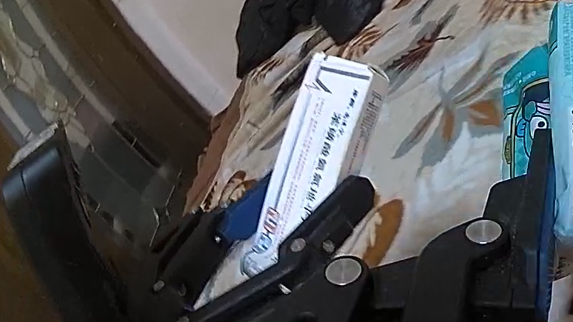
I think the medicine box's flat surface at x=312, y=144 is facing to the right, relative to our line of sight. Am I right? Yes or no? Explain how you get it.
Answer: Normal (right, down, forward): (-0.76, -0.25, -0.60)
Result: no
